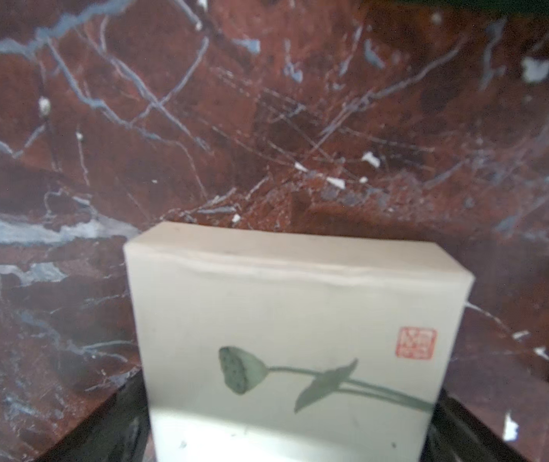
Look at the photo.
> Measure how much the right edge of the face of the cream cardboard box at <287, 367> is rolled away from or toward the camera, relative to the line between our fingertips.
toward the camera by 6°
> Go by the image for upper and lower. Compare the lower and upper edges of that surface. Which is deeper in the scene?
the lower edge
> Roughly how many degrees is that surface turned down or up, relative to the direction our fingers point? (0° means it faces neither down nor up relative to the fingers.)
up by 9°
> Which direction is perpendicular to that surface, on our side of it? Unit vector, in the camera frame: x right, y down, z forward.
x=-0.13, y=0.29, z=-0.95
